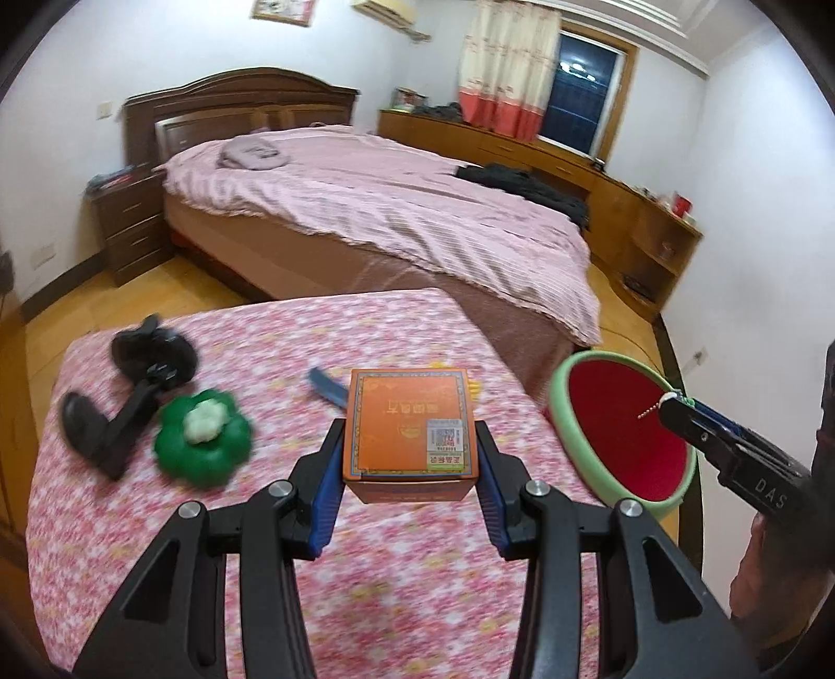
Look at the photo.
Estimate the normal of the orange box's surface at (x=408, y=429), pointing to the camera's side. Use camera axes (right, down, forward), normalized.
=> (0.00, -0.62, -0.78)
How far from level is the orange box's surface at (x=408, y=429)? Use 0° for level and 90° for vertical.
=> 16°.
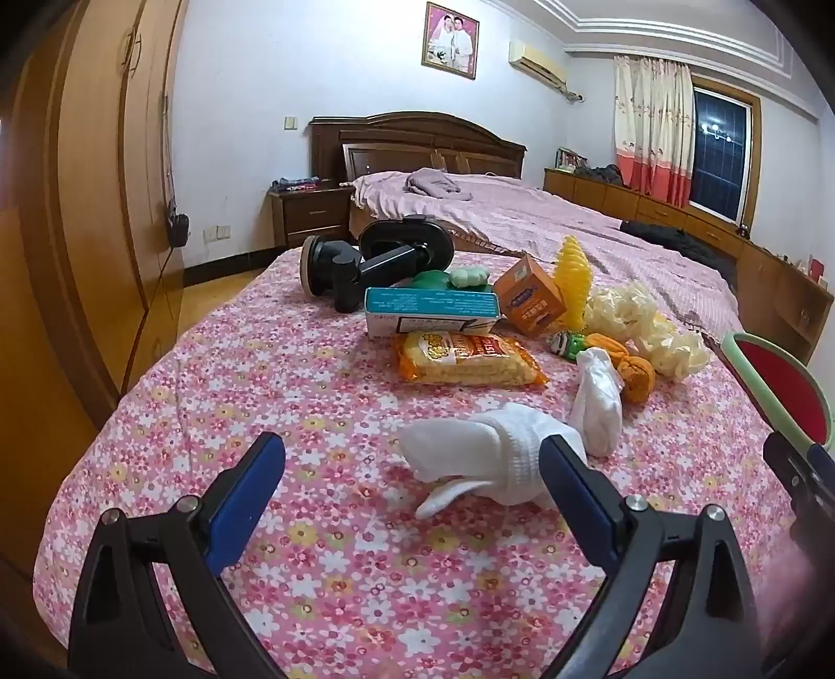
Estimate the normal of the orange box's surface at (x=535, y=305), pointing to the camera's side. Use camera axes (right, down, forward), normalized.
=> (-0.20, 0.57, -0.80)
